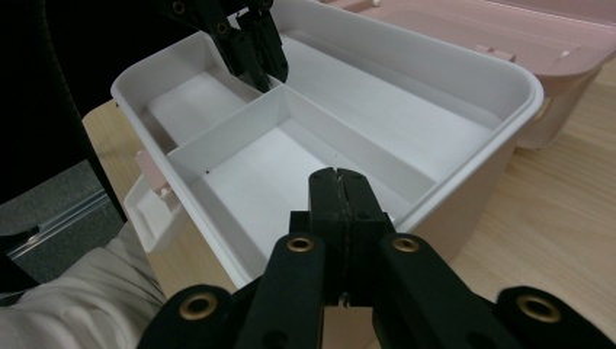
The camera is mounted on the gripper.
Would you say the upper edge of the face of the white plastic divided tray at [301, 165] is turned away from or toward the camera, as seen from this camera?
Away from the camera.
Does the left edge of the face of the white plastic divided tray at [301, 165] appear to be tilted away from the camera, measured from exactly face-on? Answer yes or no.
Yes.
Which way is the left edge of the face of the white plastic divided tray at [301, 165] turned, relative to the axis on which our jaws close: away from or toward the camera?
Away from the camera.
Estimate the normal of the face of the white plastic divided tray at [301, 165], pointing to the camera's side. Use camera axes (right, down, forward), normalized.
[-0.17, -0.64, -0.75]
